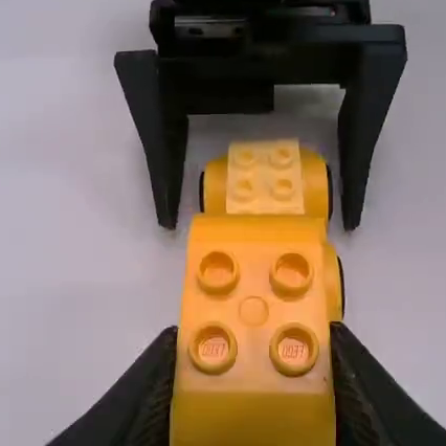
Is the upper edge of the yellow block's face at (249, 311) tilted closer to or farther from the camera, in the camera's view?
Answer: farther
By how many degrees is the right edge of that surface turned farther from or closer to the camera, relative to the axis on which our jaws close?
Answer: 0 degrees
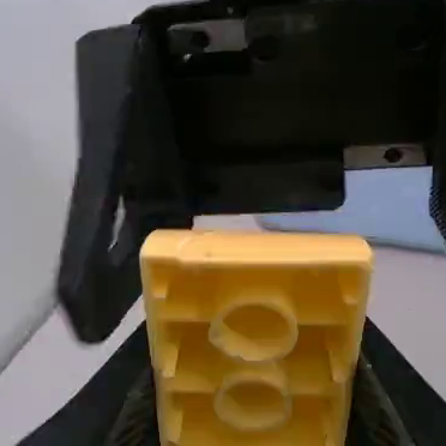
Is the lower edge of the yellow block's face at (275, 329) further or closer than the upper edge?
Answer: further
